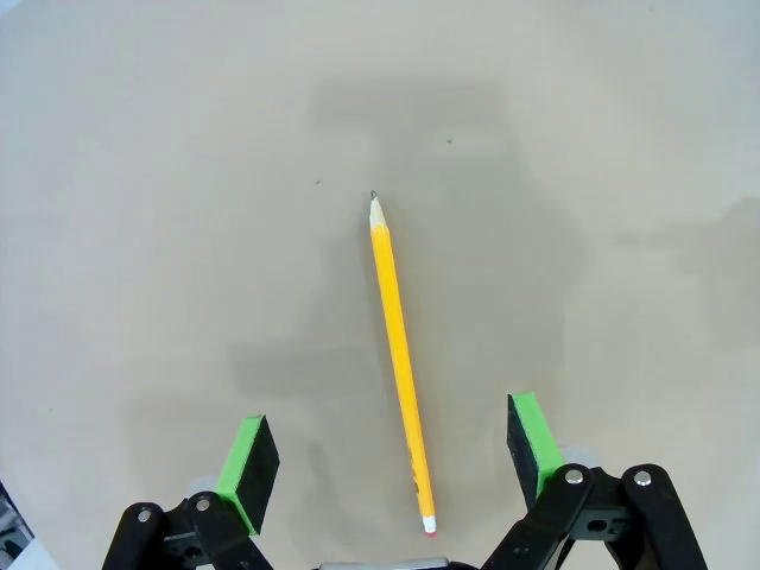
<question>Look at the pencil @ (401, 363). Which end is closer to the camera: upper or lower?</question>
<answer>Upper</answer>
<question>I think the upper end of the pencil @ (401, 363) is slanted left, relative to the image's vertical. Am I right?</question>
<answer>Yes</answer>
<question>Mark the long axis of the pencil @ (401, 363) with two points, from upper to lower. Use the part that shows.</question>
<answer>(372, 191) and (430, 535)</answer>
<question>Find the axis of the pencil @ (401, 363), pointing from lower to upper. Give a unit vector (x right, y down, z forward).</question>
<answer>[-0.17, -0.96, -0.22]</answer>
